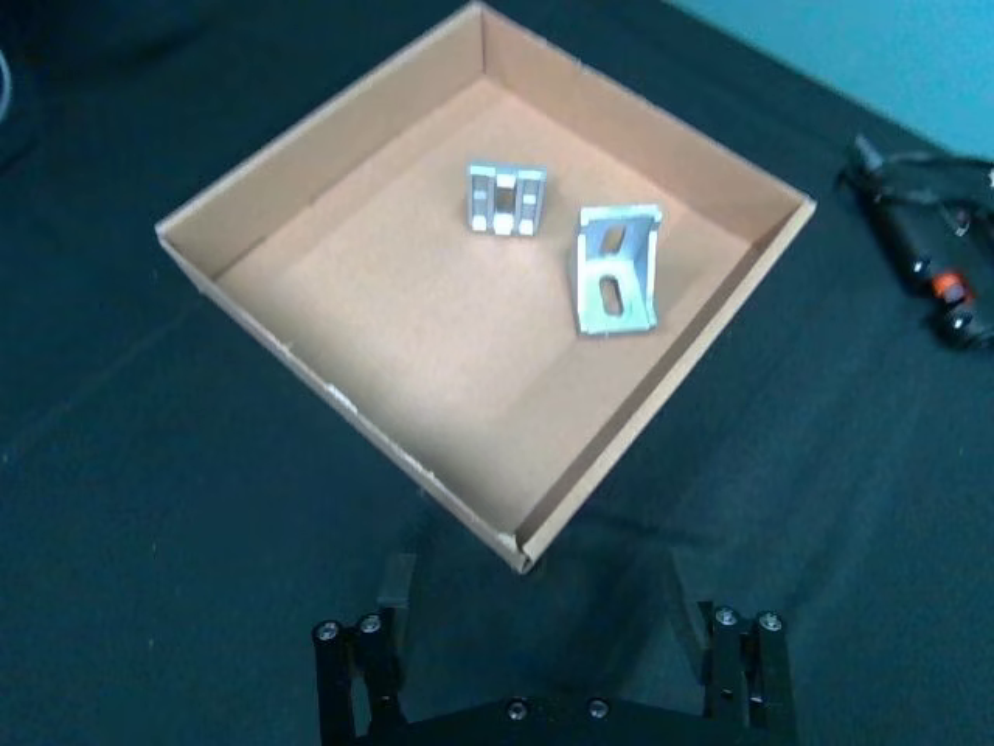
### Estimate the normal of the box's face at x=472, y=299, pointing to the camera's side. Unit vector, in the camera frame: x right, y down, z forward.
x=0.03, y=-0.42, z=-0.90

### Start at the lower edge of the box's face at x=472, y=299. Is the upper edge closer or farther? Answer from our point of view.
farther

